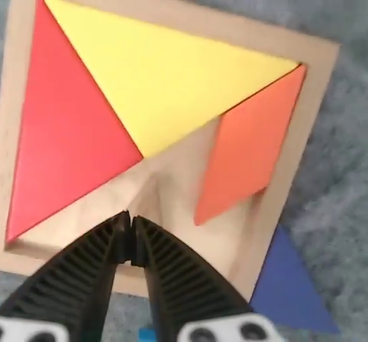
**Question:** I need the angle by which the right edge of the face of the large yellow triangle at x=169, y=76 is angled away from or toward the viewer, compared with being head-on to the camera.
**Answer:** 6 deg away from the viewer

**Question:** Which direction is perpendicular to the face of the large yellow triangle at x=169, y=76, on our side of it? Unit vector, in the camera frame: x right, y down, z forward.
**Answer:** x=0.15, y=0.28, z=-0.95

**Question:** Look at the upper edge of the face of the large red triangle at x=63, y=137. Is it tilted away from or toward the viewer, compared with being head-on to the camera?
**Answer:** Toward the viewer

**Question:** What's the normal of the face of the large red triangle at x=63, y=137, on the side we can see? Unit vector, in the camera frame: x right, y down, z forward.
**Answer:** x=0.11, y=0.26, z=-0.96

